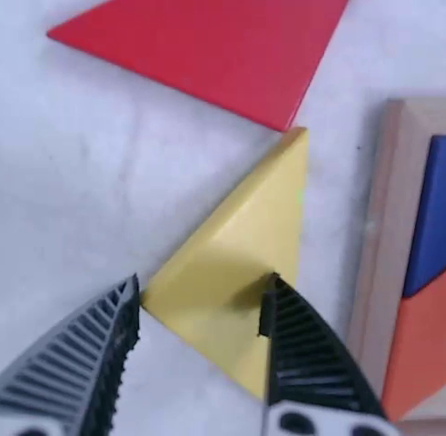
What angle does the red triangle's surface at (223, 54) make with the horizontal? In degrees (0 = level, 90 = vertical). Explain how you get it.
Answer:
Normal (right, down, forward): [0.11, 0.23, -0.97]
Up: [0.13, 0.27, -0.95]
Result: 3 degrees.
